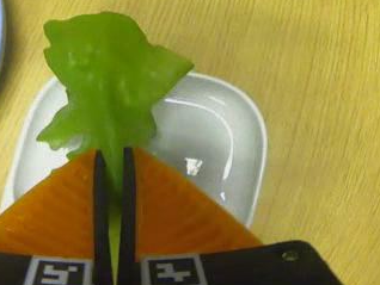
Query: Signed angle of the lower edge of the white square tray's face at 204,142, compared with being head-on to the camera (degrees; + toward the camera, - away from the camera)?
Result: -2
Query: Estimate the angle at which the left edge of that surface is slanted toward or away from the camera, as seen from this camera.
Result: toward the camera by 6°
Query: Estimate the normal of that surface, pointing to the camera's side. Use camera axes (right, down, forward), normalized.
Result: x=0.07, y=0.03, z=-1.00
